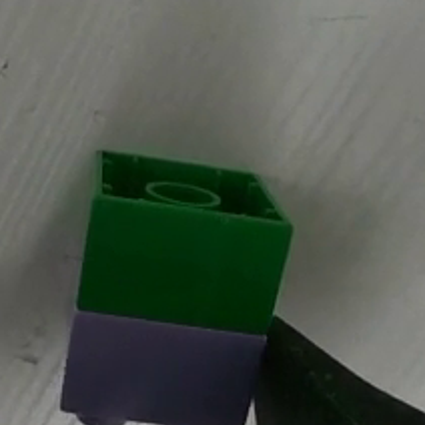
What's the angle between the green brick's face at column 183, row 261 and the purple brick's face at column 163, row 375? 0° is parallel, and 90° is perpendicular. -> 2 degrees.
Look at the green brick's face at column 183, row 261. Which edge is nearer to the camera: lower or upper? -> Upper.
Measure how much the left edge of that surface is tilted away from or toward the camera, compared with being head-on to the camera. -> 5 degrees toward.
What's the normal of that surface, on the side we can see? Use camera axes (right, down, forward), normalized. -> x=0.12, y=0.28, z=-0.95
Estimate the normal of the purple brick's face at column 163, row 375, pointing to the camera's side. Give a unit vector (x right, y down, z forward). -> x=0.11, y=0.32, z=-0.94
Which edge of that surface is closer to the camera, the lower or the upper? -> Upper.
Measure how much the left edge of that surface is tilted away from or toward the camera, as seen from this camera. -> 3 degrees toward.
